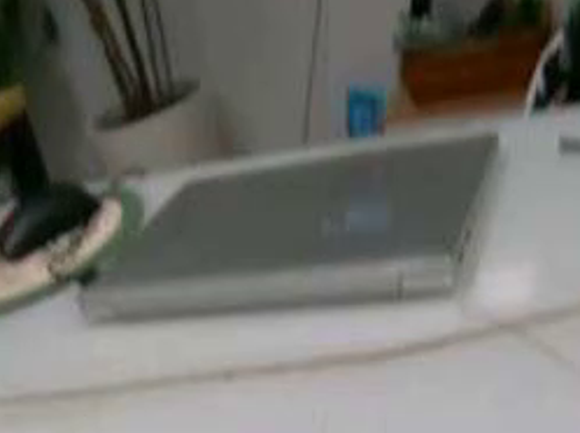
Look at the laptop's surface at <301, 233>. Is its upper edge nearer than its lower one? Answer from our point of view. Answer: No.
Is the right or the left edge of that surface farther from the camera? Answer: The left edge.
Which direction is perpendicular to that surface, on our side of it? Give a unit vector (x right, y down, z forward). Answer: (-0.27, -0.89, -0.38)
